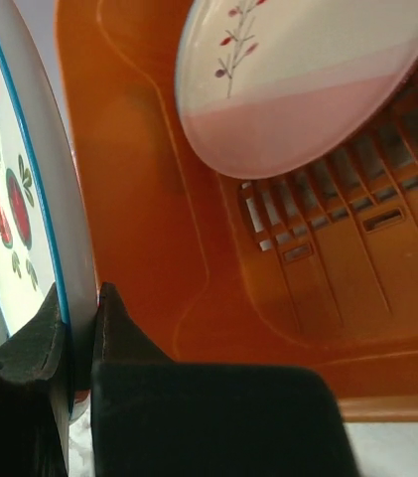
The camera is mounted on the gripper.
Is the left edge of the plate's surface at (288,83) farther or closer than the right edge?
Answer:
farther
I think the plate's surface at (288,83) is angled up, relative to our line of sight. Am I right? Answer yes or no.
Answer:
yes
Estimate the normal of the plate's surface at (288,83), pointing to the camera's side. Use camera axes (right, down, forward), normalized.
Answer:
x=-0.73, y=-0.17, z=-0.66
